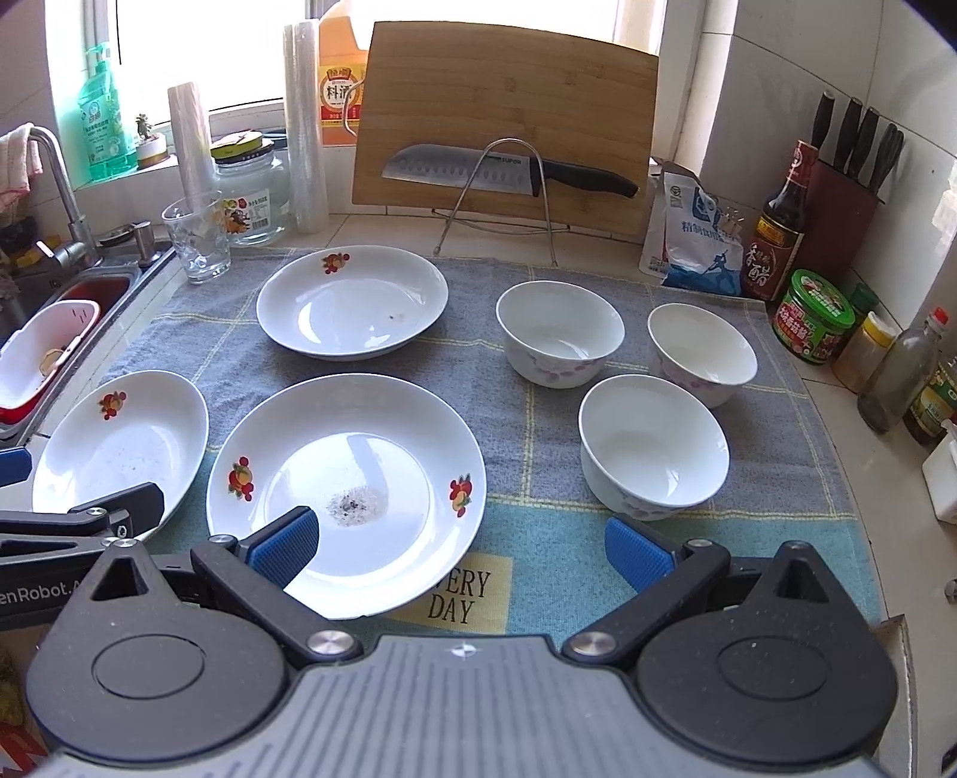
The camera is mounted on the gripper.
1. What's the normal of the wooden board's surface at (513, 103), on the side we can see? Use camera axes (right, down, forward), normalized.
(-0.03, 0.37, -0.93)
